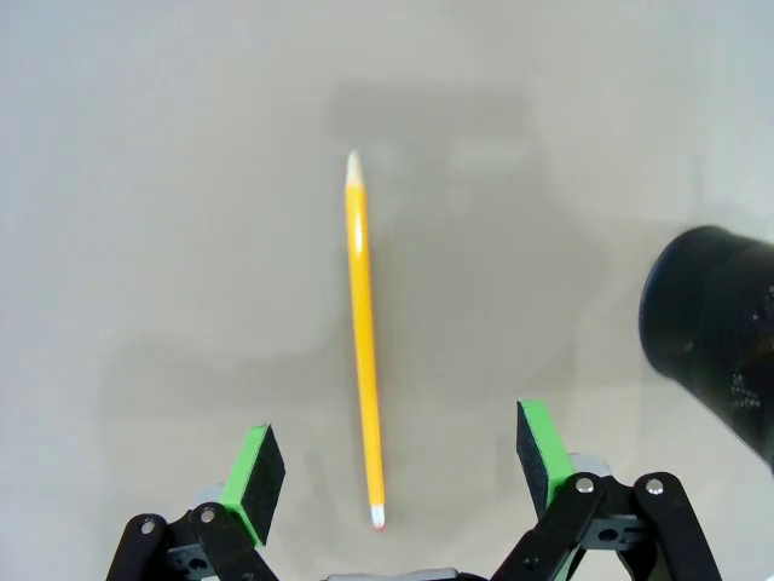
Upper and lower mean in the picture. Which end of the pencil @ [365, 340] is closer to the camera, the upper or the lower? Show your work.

Ends: lower [380, 528]; upper [353, 151]
Axis, upper to lower (right, down, forward): (0.05, 0.97, 0.22)
Result: The upper end.

